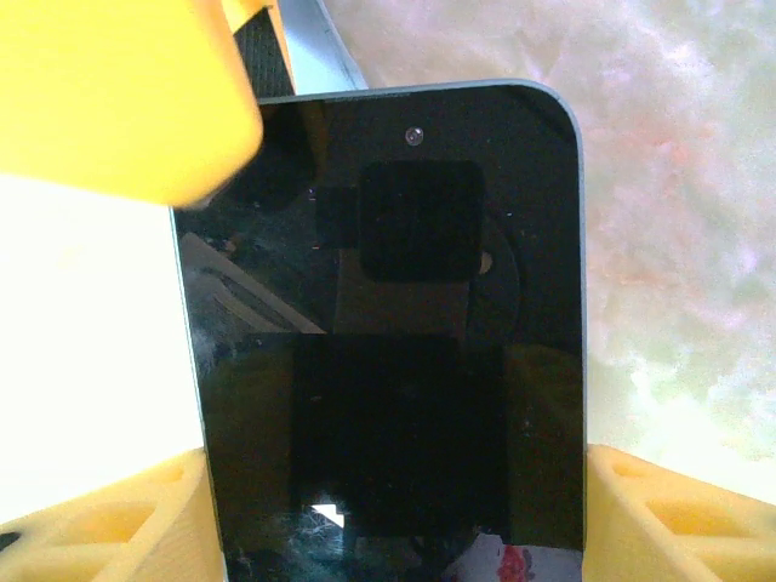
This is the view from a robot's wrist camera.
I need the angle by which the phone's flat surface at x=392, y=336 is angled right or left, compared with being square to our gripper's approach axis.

0°

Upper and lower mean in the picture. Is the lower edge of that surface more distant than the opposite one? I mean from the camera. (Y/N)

Y

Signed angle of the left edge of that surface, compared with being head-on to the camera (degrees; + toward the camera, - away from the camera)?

0

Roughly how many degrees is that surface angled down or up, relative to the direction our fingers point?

18° up

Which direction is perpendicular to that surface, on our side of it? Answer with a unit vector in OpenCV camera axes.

[-0.01, 0.11, -0.99]

